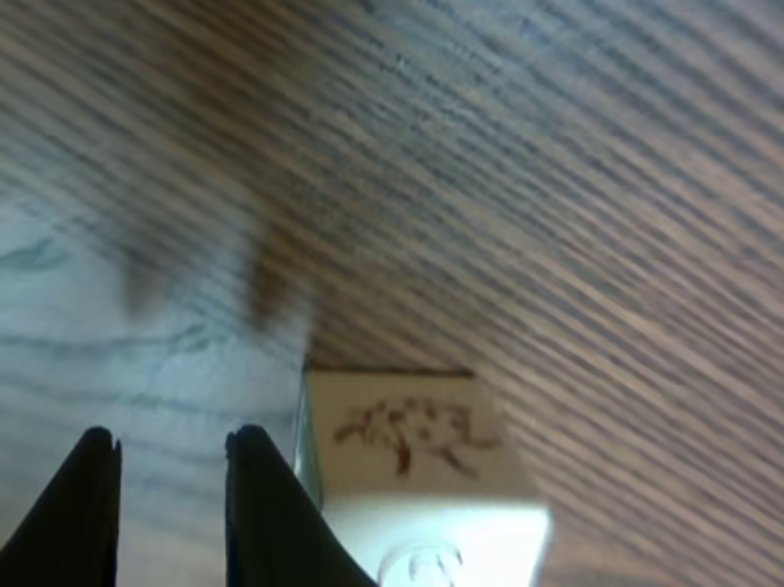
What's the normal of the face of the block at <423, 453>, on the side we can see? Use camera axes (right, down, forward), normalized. (0.13, -0.87, -0.48)
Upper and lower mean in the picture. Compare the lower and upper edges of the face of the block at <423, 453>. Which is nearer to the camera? lower
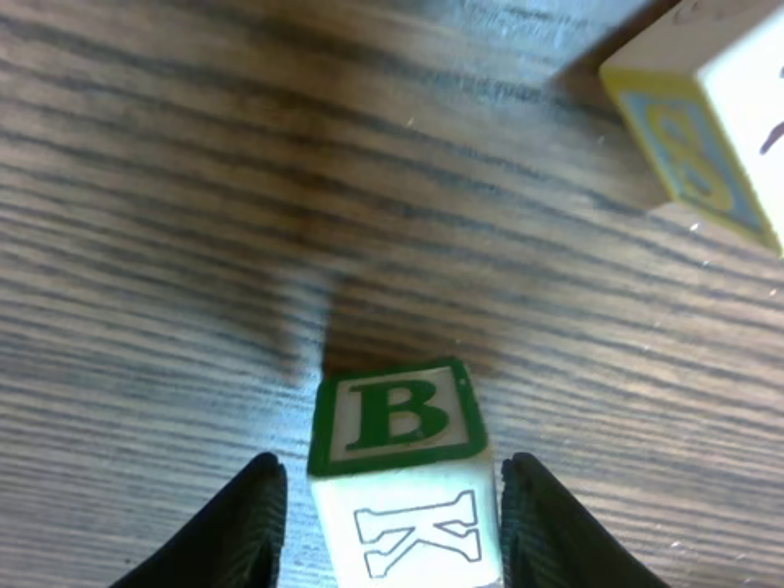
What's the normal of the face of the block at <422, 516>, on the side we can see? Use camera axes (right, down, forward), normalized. (0.02, 0.30, -0.95)
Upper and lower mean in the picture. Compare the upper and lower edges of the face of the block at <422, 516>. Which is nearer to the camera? upper
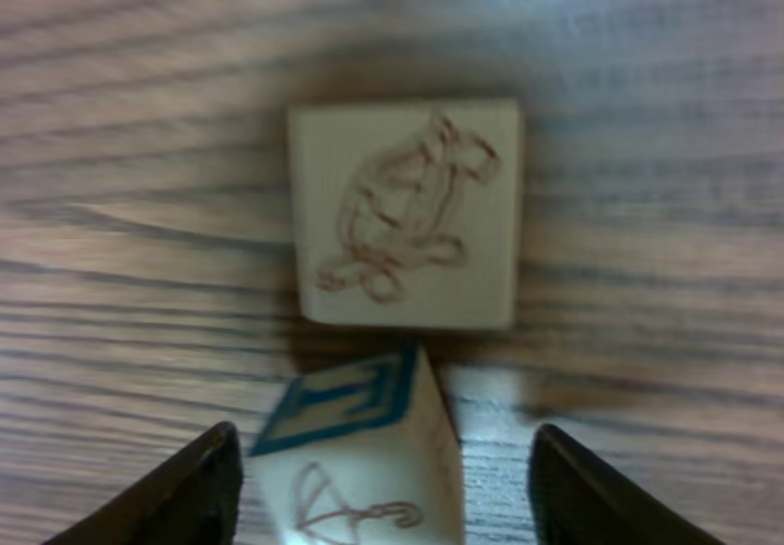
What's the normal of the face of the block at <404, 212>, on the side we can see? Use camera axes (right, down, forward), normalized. (-0.11, 0.29, -0.95)
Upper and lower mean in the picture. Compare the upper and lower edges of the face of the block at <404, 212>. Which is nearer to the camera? upper
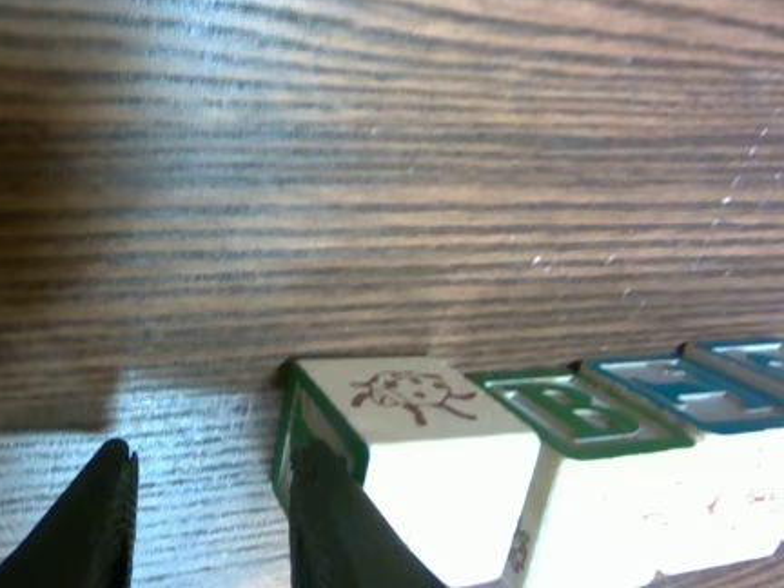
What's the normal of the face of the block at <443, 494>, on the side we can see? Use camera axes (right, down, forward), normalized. (0.51, 0.24, -0.83)
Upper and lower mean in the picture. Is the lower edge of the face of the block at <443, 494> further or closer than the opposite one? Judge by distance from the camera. further
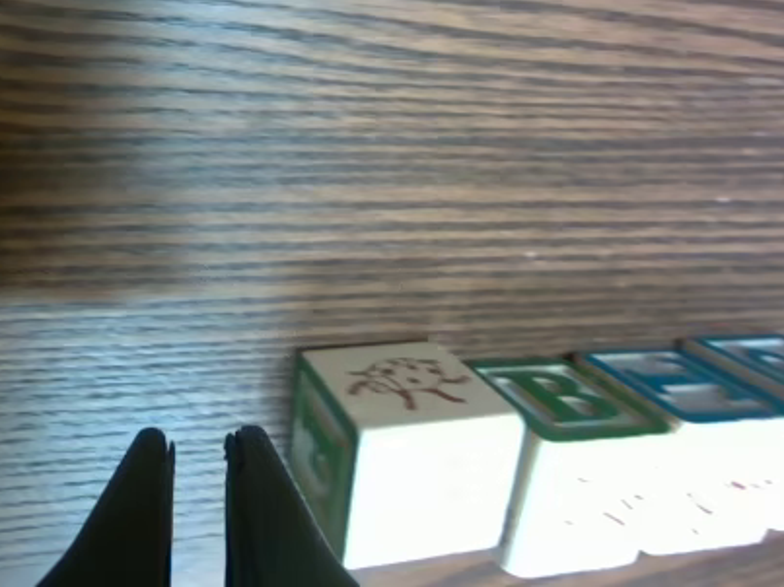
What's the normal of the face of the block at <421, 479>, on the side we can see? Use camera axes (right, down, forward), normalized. (0.44, 0.38, -0.81)
